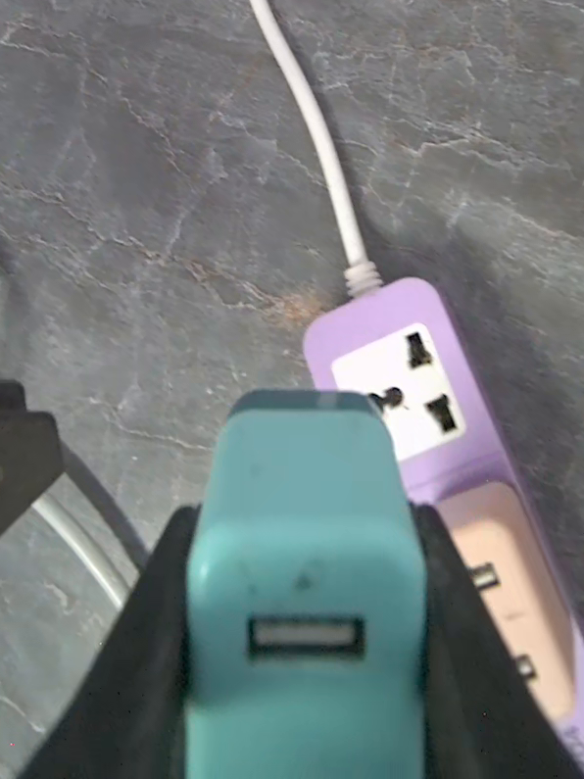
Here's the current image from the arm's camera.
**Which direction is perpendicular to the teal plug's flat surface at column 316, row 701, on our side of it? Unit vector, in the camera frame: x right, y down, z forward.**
x=0.00, y=0.36, z=-0.93

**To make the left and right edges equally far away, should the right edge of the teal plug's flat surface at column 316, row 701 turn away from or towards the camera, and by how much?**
Turn it 2° towards the camera.

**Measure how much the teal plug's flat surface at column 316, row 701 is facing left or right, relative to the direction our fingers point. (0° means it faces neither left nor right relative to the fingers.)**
0°.

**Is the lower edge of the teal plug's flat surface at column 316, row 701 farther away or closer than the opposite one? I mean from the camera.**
Farther away.

